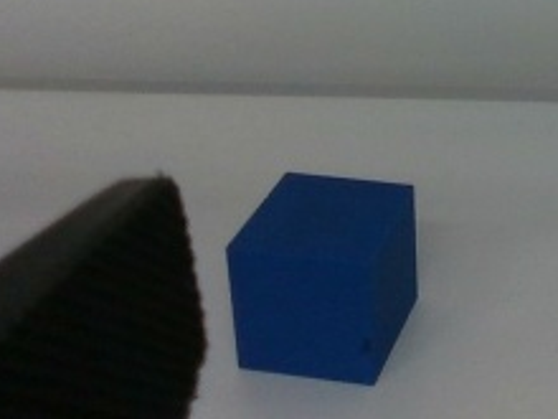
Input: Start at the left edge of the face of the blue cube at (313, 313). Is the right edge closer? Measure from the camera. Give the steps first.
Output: Normal (right, down, forward): [-0.42, 0.38, -0.82]
Result: yes
